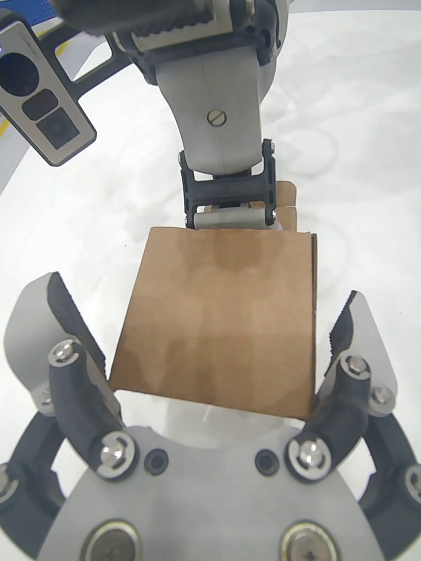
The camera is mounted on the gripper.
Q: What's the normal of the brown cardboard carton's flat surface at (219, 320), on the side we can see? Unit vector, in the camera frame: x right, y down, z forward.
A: [-0.15, -0.44, -0.89]
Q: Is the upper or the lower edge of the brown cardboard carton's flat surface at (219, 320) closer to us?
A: The lower edge.
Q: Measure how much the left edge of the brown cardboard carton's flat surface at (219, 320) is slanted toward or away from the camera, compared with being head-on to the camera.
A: Away from the camera by 7°.
